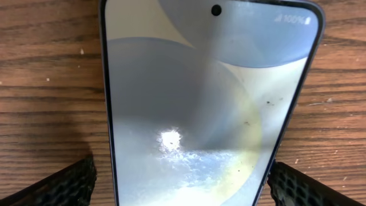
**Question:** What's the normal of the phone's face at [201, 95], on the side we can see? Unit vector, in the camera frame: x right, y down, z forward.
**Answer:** [0.03, 0.40, -0.91]

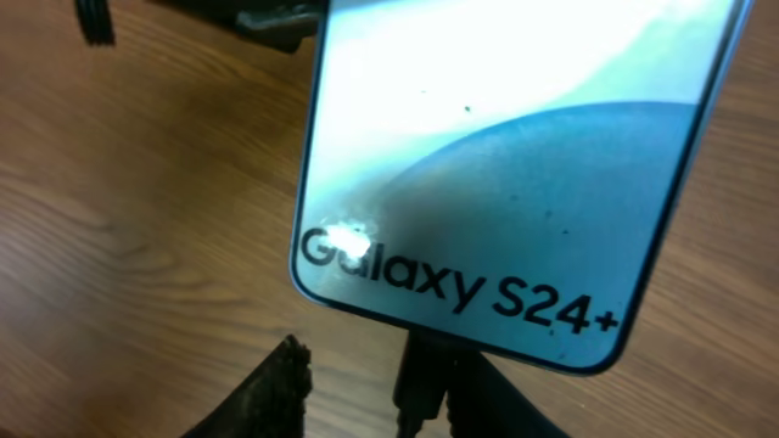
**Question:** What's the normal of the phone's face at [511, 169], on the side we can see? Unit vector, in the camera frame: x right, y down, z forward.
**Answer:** [-0.20, 0.10, -0.97]

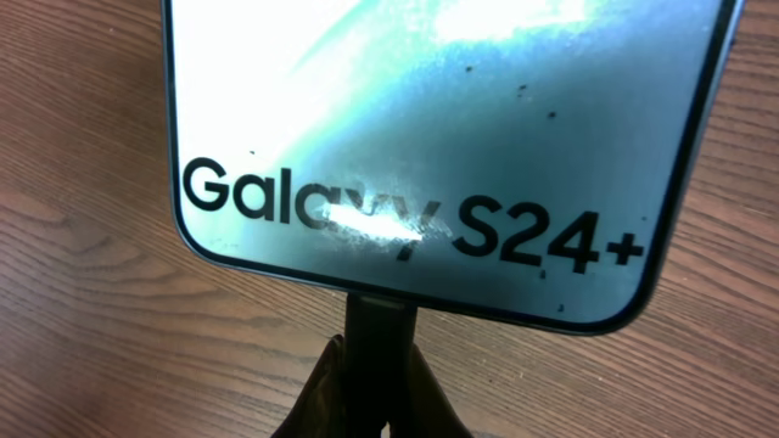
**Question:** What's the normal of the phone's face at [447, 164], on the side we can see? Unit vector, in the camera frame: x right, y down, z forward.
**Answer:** [-0.18, 0.24, -0.95]

